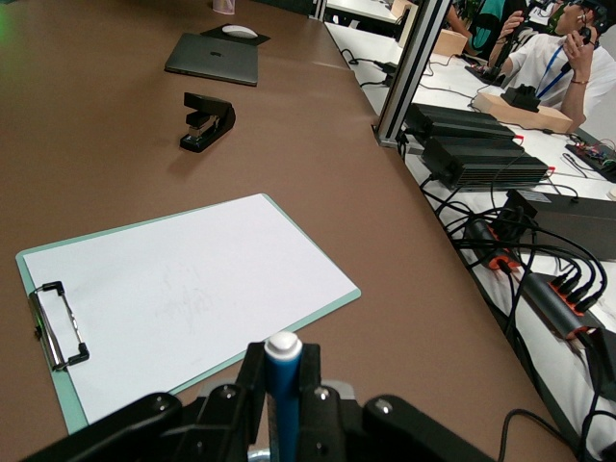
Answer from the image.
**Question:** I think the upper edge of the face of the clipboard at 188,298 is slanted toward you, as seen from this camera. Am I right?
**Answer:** no

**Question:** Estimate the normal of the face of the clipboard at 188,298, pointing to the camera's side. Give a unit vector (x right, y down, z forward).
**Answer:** (0.22, -0.76, -0.62)

